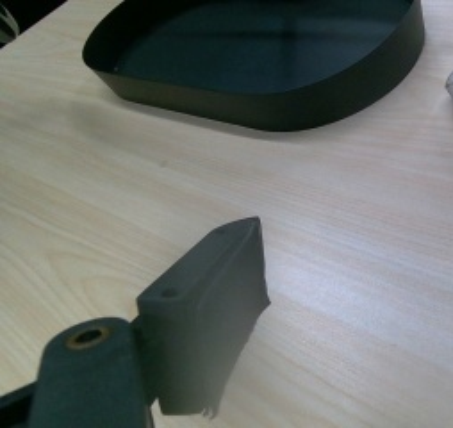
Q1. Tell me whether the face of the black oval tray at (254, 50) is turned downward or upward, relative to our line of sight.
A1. up

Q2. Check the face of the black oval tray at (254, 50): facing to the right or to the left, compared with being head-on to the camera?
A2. left

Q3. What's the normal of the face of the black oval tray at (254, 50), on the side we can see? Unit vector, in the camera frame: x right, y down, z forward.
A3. (-0.53, -0.53, -0.66)

